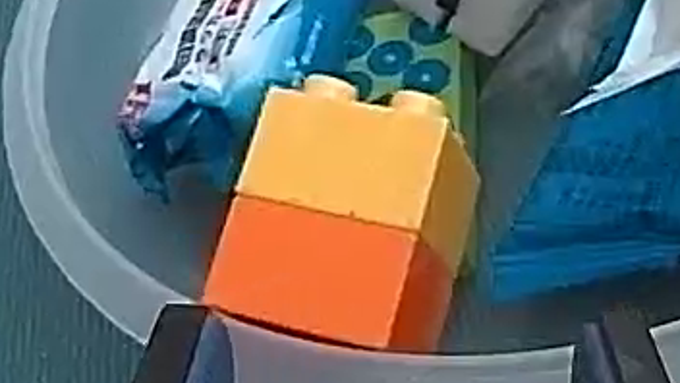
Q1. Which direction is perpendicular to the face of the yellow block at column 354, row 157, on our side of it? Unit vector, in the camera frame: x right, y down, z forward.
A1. x=-0.27, y=-0.30, z=-0.91

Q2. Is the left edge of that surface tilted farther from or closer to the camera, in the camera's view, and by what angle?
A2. Farther by 16°

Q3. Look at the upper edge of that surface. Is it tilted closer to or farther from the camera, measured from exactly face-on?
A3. Farther

